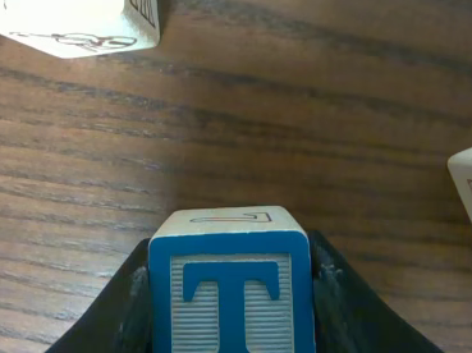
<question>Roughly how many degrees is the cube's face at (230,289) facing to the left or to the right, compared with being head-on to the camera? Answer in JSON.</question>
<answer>{"direction": "left", "degrees": 1}</answer>
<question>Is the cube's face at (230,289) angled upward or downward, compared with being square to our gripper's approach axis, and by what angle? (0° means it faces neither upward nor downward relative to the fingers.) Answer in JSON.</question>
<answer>{"direction": "up", "degrees": 28}</answer>
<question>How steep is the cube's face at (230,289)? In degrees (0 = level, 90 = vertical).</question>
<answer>3 degrees</answer>
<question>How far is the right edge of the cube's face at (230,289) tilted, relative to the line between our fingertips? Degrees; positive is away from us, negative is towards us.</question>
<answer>-2</answer>
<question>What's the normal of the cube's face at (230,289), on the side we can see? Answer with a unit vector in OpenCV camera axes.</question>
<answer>x=0.00, y=0.06, z=-1.00</answer>
